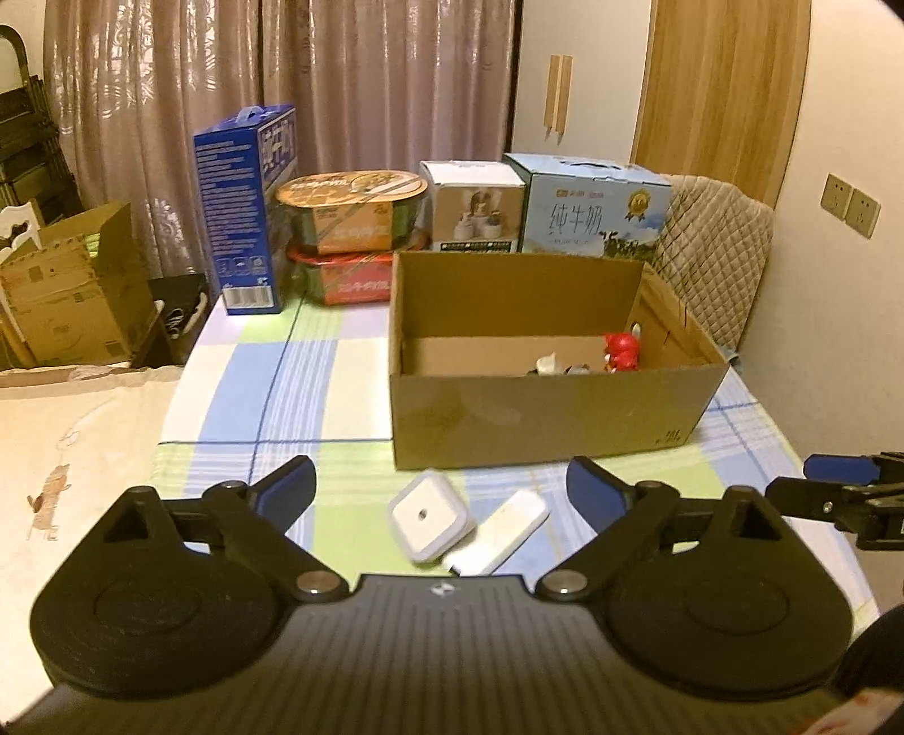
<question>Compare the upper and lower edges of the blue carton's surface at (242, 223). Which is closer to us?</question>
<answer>upper</answer>
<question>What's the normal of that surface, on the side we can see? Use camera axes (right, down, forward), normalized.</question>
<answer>(0.14, 0.67, -0.73)</answer>
